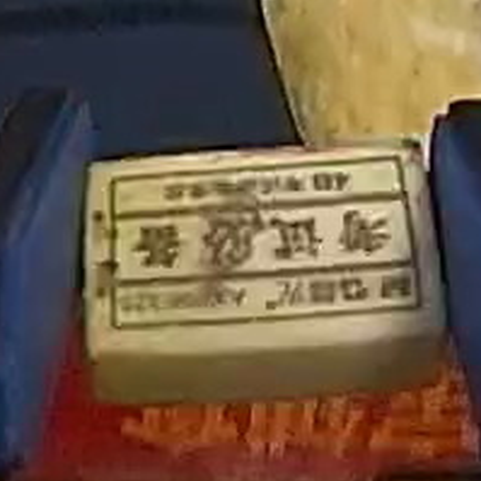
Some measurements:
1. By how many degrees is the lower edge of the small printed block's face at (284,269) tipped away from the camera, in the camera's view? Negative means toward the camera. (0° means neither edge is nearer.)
-21
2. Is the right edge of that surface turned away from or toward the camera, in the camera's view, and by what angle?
toward by 3°
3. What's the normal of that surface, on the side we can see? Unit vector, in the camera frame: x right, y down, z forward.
[-0.06, -0.37, -0.93]
